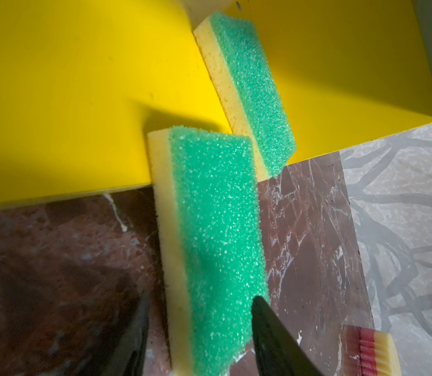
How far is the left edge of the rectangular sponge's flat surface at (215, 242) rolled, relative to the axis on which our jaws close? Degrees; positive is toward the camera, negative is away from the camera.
44

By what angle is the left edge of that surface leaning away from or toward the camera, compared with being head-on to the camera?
49° toward the camera.

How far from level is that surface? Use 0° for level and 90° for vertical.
7°.

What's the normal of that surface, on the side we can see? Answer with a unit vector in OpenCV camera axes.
[0.75, -0.08, -0.66]

